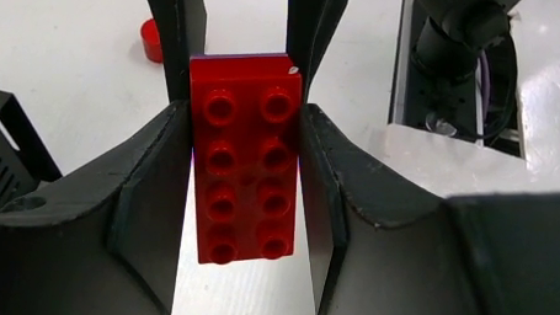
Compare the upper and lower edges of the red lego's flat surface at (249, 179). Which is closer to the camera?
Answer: The upper edge
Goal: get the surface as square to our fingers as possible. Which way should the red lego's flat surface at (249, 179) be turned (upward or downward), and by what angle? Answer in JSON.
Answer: {"turn": "down", "degrees": 33}
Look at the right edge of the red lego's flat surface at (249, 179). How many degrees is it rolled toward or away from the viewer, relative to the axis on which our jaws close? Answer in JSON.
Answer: {"direction": "away", "degrees": 4}
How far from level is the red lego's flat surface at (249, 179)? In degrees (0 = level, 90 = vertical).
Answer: 58°
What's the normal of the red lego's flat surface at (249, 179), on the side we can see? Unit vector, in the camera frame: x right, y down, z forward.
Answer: (0.11, 0.49, -0.86)
